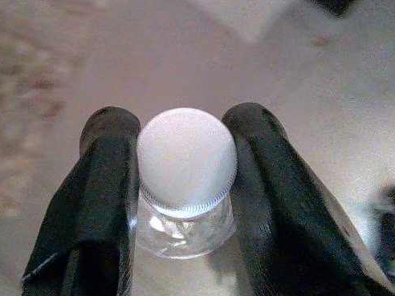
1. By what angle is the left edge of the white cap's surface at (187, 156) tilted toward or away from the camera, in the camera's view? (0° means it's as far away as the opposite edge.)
toward the camera by 3 degrees
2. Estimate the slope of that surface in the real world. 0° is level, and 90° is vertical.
23 degrees
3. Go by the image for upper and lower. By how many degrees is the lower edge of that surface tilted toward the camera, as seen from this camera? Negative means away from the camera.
17
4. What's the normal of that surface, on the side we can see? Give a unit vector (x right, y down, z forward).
(0.07, -0.32, -0.95)
